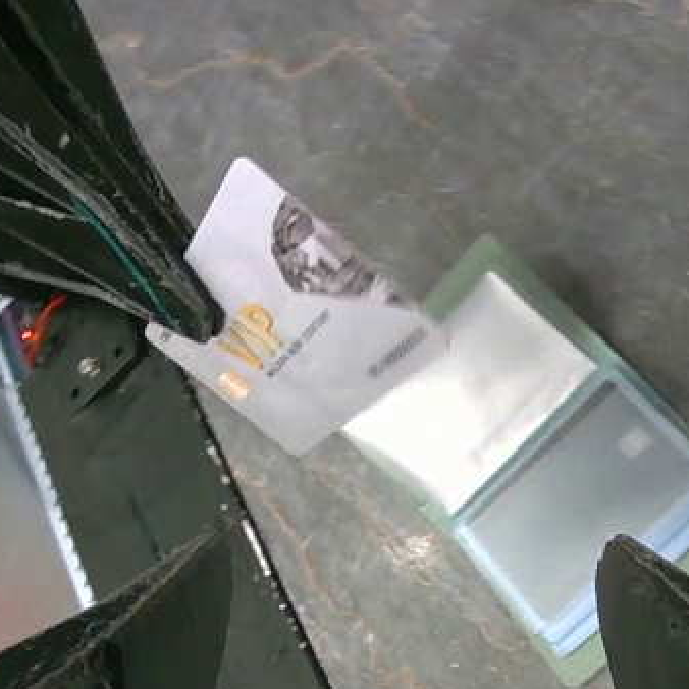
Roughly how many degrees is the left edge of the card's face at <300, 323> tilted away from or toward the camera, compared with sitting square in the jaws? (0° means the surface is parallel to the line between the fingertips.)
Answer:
25 degrees away.
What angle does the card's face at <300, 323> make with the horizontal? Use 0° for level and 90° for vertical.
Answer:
51 degrees.
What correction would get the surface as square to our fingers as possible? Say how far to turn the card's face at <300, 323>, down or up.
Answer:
Turn it 1 degree up.
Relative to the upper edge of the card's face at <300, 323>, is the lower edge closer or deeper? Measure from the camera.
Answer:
Deeper.
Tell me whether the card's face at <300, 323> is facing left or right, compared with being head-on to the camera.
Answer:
Left.
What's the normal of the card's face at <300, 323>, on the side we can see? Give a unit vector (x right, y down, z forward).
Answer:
(-0.48, 0.63, -0.61)
